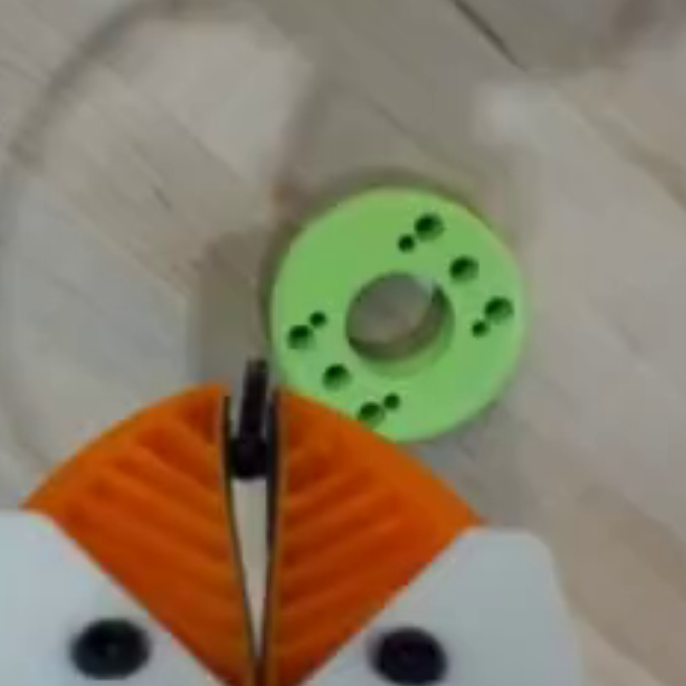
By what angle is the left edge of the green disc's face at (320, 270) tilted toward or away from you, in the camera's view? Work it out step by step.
Normal (right, down, forward): x=0.09, y=0.29, z=-0.95
Result: 4° toward
